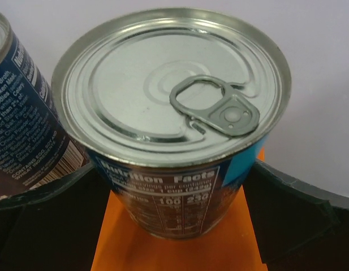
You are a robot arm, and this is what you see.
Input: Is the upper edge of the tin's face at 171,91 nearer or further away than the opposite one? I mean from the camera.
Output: Further away
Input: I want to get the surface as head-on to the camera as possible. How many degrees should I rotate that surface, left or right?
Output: Turn it right by 3°
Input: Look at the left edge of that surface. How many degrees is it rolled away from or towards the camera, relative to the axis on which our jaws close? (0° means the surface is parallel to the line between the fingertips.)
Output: Away from the camera by 1°
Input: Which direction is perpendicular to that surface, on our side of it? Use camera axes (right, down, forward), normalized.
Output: [-0.03, -0.51, -0.86]
